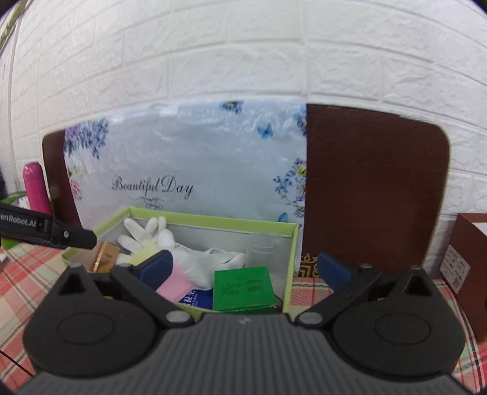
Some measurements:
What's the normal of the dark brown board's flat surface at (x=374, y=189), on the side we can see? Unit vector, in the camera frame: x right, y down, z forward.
x=-0.26, y=0.31, z=-0.91
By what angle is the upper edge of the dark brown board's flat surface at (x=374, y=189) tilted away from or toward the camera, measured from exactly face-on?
17° toward
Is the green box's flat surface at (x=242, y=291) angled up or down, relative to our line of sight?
up
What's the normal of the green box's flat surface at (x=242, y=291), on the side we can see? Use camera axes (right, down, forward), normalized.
x=-0.06, y=-0.93, z=-0.35
